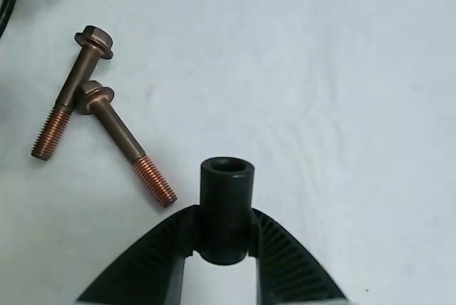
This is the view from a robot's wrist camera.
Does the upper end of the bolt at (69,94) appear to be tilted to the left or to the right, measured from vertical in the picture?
right
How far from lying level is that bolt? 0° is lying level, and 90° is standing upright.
6 degrees
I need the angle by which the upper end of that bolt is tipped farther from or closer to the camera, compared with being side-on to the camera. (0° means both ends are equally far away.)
farther by 9 degrees
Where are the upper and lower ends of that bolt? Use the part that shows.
(101,30) and (38,158)
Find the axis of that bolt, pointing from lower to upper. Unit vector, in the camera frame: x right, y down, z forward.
(0.37, -0.91, 0.18)
